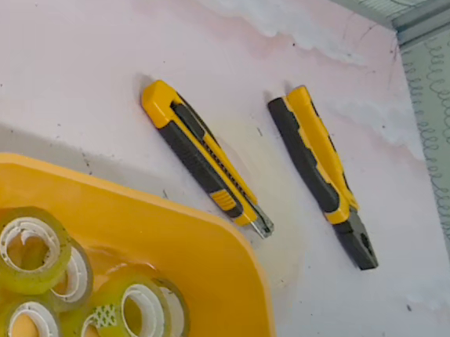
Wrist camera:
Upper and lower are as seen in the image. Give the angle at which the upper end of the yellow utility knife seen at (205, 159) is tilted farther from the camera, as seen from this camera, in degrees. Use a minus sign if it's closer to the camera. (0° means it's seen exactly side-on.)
-20

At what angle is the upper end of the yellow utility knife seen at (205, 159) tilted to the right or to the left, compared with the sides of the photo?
To the left by 36 degrees.

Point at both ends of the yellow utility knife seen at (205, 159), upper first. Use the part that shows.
(150, 84) and (263, 239)

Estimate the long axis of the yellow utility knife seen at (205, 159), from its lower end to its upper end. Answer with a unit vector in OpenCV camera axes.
[-0.53, -0.77, -0.36]

